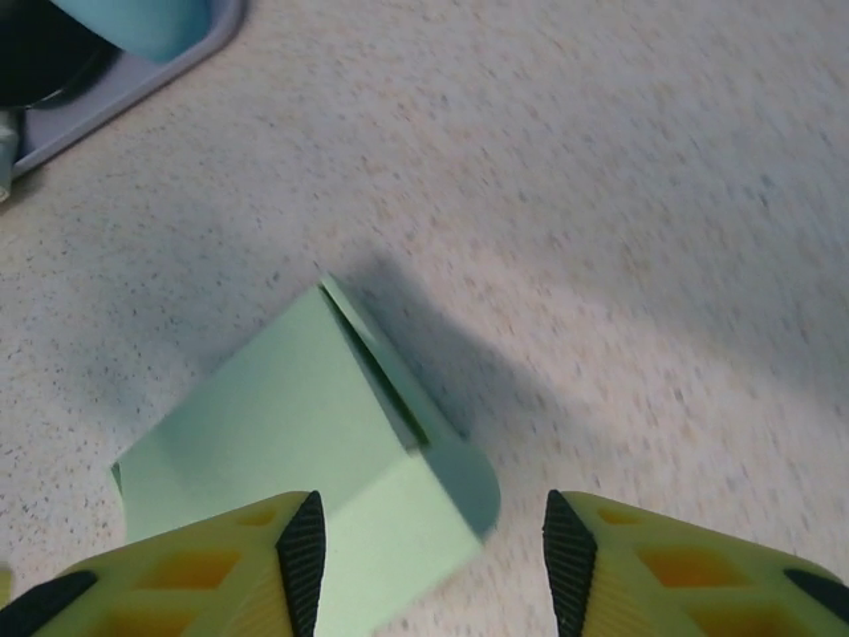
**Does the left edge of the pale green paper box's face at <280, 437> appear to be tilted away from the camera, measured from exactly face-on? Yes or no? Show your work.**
Normal (right, down, forward): x=-0.47, y=-0.39, z=-0.80
Result: yes

